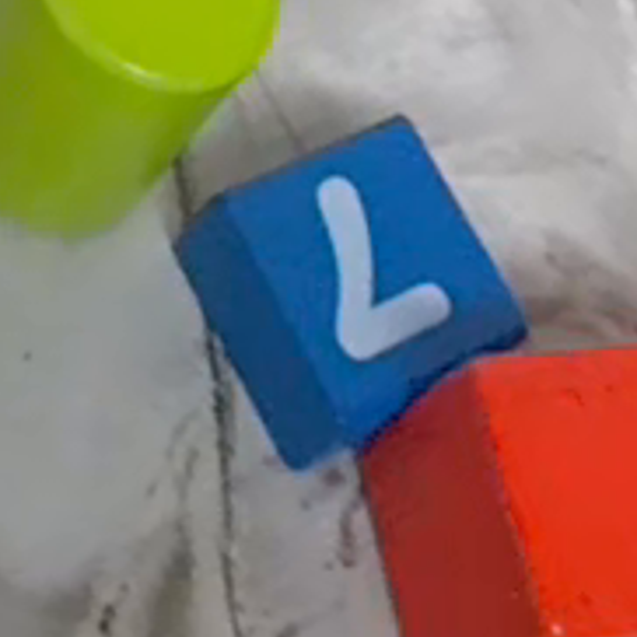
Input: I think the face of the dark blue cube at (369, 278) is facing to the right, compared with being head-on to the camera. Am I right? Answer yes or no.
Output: Yes.
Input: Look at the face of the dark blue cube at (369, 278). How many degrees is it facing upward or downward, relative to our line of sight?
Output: 26° up.
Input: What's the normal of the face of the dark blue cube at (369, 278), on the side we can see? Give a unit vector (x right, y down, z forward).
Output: (0.41, -0.38, -0.83)
